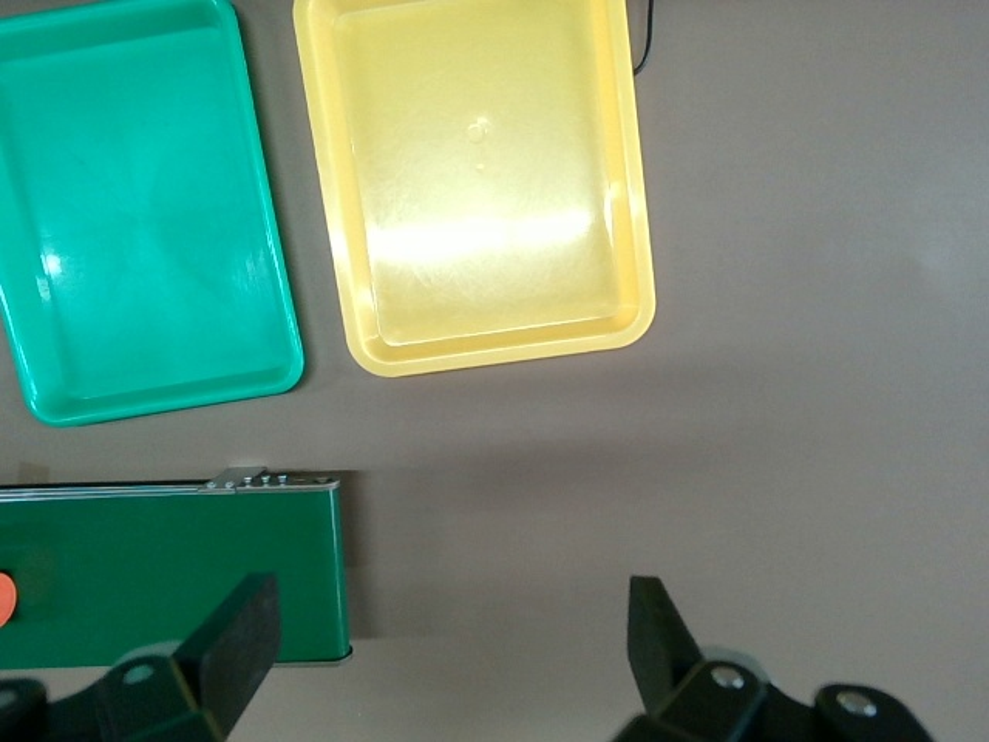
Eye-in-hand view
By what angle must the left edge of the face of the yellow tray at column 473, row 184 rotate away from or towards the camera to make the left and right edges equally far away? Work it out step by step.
Normal (right, down, forward): (-0.02, 0.14, -0.99)
Result: Turn it 3 degrees towards the camera.
